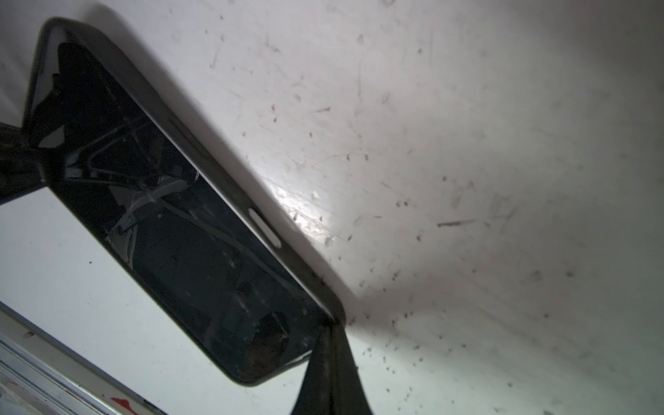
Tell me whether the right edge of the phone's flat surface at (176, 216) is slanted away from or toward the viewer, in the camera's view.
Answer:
Toward the viewer
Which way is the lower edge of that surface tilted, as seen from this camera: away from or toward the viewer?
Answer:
Away from the viewer
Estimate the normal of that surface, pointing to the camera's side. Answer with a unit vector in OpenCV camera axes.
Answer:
x=-0.17, y=0.33, z=-0.93
